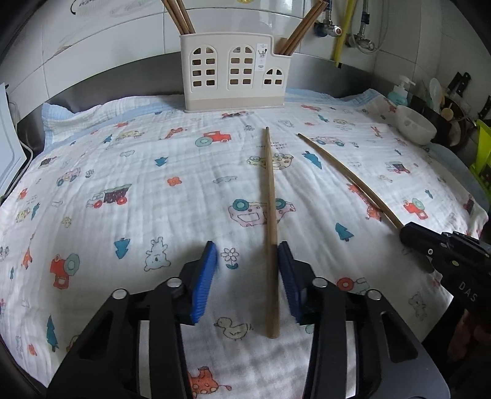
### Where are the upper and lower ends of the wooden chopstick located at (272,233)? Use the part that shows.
(267,127) and (271,338)

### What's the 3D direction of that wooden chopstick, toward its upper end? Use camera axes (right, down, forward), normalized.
(0.07, -0.74, 0.67)

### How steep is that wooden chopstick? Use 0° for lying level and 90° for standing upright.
1°.

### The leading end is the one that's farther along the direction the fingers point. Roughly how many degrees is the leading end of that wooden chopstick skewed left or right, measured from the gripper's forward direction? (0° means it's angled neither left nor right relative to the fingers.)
Right by 4°.

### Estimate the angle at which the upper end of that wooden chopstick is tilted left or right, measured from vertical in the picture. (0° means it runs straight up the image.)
Left by 1°.

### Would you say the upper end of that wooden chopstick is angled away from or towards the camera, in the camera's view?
Away.

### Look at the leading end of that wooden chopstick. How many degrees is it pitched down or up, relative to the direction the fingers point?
Up by 32°.

